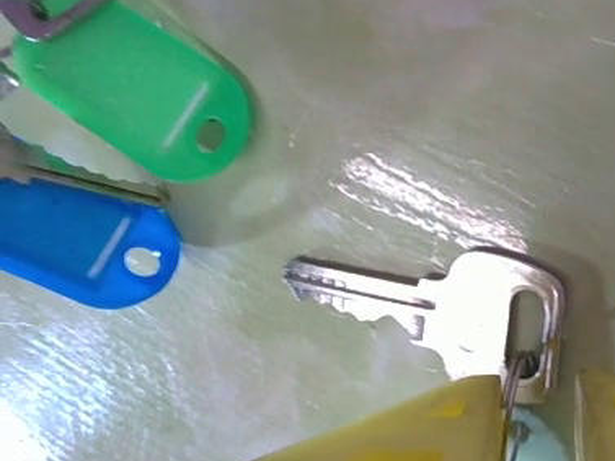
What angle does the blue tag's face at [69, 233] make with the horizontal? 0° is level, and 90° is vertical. 55°.
